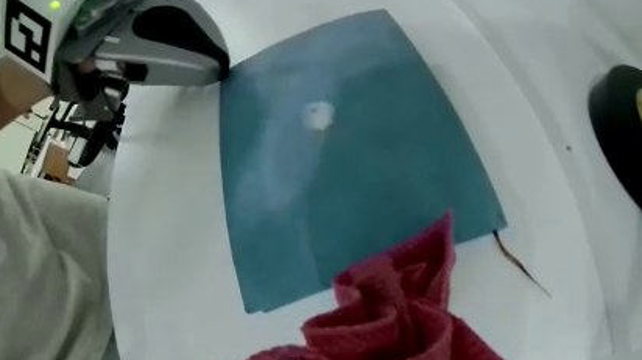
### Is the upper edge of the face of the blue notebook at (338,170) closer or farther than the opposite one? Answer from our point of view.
Farther

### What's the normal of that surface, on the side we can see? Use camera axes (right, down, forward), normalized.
(-0.33, -0.48, -0.82)

